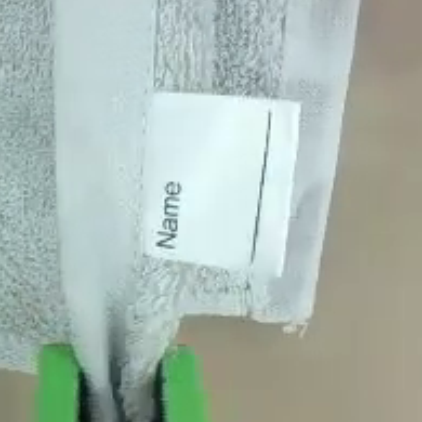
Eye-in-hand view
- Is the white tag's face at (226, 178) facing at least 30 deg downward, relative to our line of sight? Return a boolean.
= False
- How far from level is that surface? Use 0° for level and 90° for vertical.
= 8 deg
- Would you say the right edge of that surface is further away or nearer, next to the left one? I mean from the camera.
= Further away
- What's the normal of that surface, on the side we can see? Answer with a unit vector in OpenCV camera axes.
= x=0.34, y=0.30, z=-0.89
